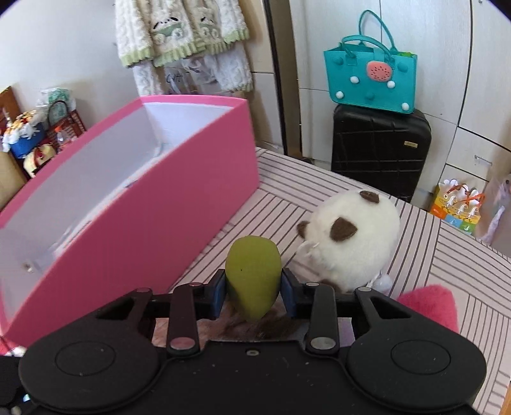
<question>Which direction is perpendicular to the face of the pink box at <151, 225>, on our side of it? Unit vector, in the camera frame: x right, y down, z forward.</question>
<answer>(0.82, 0.33, -0.46)</answer>
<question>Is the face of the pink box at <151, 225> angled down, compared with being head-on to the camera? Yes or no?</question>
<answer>yes</answer>
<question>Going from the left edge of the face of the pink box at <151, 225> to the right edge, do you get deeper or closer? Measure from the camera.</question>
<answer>deeper</answer>
